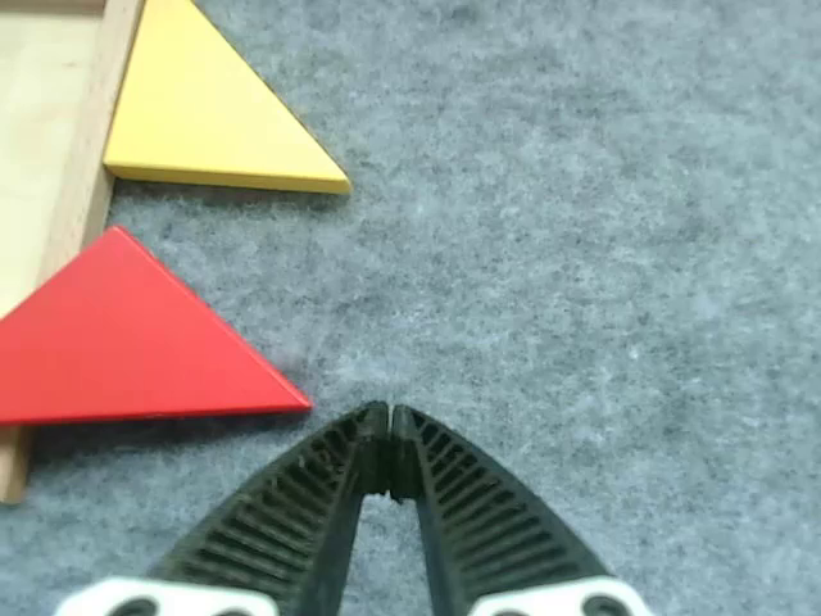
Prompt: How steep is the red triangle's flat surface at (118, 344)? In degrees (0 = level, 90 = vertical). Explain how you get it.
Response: Normal (right, down, forward): x=0.04, y=-0.25, z=-0.97
Up: x=-0.03, y=-0.28, z=-0.96
Result: 5°.

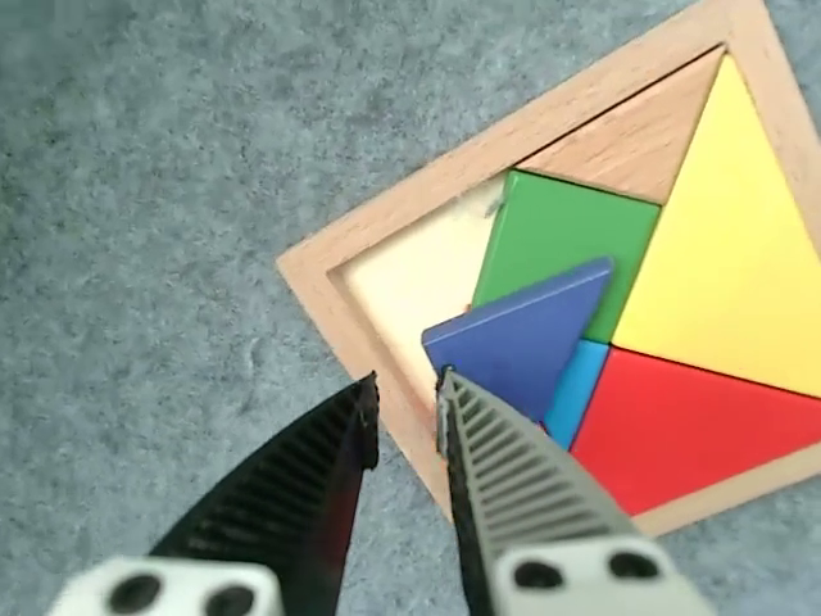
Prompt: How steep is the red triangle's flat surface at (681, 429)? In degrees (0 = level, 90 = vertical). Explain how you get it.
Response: Normal (right, down, forward): x=-0.09, y=0.33, z=-0.94
Up: x=-0.10, y=0.31, z=-0.95
Result: 1°.

